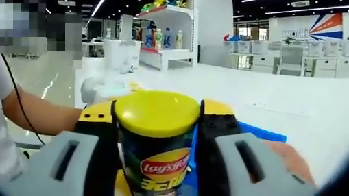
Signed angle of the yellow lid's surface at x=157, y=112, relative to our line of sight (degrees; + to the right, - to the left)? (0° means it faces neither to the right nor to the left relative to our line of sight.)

5

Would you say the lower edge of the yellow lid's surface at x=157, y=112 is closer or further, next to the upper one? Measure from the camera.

closer

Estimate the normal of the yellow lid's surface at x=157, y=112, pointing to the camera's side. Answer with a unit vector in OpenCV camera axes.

x=0.09, y=-0.83, z=-0.55

